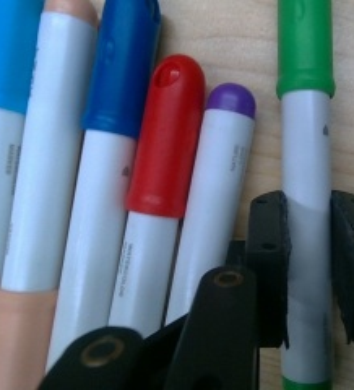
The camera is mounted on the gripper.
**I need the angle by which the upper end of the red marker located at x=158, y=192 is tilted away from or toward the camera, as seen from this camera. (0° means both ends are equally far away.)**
3 degrees toward

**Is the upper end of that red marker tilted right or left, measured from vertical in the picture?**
right

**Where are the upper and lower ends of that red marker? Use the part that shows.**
x=182, y=55 and x=135, y=335

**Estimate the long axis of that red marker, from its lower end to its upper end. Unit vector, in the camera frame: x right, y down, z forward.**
x=0.16, y=-0.99, z=-0.04

